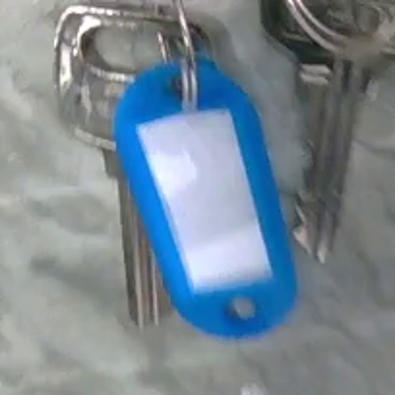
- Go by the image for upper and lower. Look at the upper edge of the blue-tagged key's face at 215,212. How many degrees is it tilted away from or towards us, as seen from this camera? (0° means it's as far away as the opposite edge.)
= Towards by 29 deg
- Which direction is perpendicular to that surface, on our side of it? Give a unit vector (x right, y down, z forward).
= [-0.04, 0.47, -0.88]
